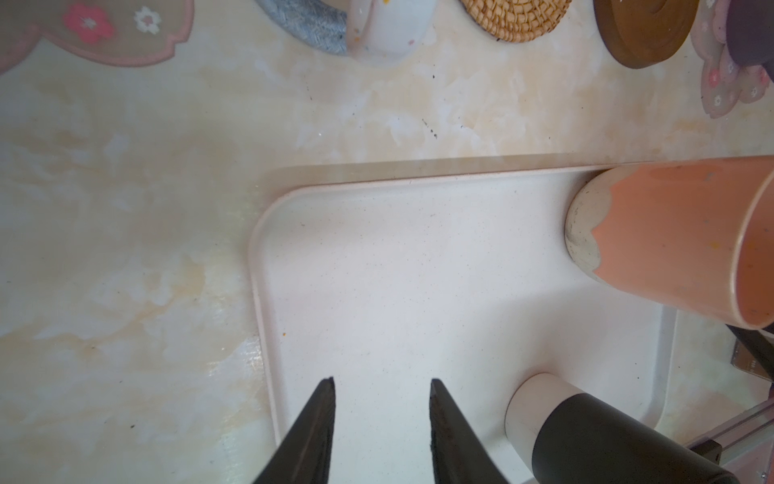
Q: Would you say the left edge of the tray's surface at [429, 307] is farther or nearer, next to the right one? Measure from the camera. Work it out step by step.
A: Normal (right, down, forward): x=0.34, y=0.16, z=-0.93
Result: Nearer
